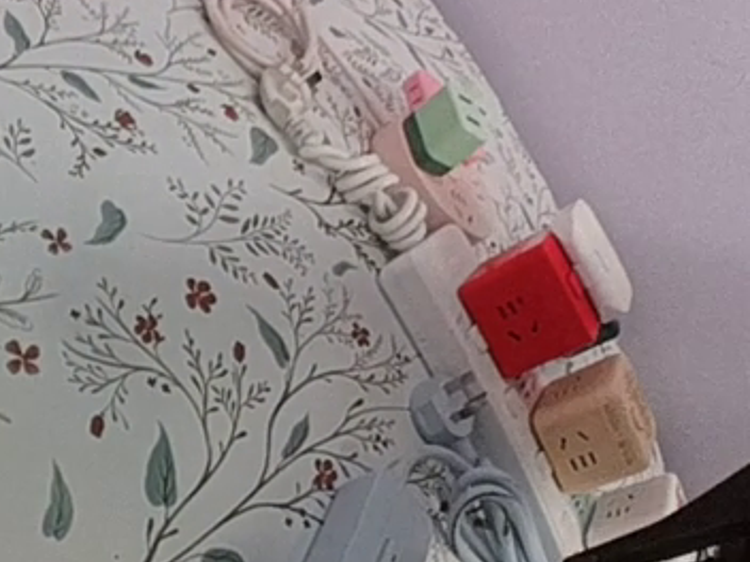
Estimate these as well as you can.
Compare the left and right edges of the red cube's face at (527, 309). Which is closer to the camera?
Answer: the right edge
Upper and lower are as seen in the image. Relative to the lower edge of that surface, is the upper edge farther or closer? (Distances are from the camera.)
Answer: closer
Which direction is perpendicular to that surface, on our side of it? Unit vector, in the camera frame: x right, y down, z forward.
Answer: [-0.40, 0.26, -0.88]
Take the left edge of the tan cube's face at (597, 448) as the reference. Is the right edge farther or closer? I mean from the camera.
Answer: closer
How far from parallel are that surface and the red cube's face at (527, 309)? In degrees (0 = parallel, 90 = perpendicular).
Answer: 1°
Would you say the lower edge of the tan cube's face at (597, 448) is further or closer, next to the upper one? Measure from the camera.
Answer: further
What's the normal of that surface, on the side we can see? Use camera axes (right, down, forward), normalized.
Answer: [-0.42, 0.27, -0.87]
